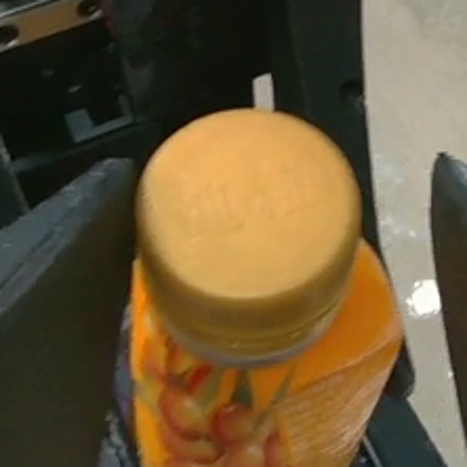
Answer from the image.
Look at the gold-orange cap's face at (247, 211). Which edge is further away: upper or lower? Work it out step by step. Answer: Normal (right, down, forward): [-0.03, -0.43, -0.90]
Result: The upper edge
